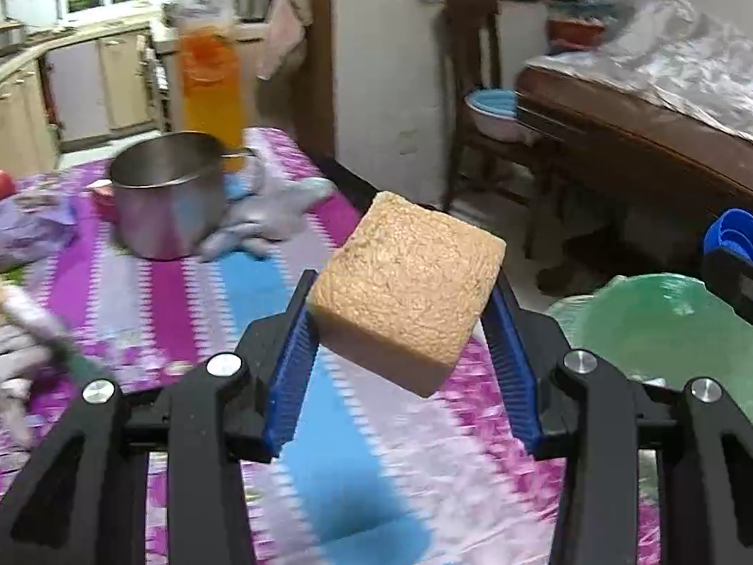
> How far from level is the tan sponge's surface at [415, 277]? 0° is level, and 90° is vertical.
25°.
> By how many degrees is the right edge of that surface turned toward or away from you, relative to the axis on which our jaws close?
Away from me by 5°.
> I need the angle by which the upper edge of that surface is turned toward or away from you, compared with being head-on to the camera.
Away from me by 23°.
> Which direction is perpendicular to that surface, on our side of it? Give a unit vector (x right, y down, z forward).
x=0.05, y=-0.38, z=-0.92
